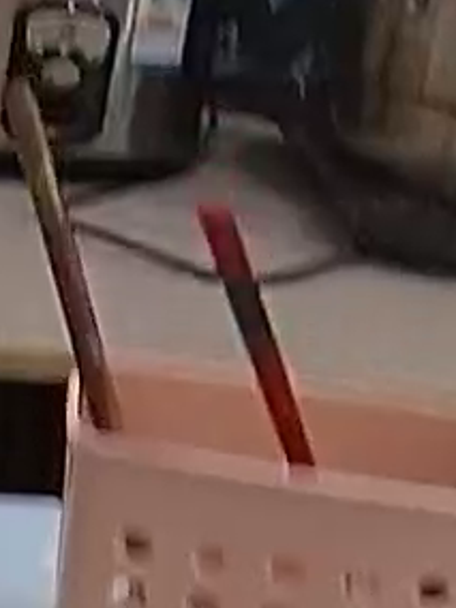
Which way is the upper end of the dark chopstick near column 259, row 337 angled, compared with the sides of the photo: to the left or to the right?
Left
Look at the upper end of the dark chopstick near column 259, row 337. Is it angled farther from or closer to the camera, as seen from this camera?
Closer
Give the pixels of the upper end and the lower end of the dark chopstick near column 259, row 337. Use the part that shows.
column 211, row 201 and column 304, row 474
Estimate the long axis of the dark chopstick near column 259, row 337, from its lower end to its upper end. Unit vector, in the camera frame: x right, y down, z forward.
[-0.28, -0.80, -0.53]
